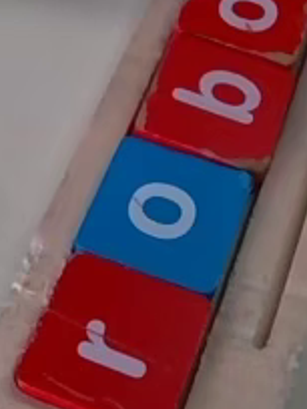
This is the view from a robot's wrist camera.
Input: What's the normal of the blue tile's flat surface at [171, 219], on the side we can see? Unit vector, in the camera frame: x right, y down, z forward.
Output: (0.10, -0.50, -0.86)
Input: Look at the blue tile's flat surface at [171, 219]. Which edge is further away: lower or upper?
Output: The upper edge
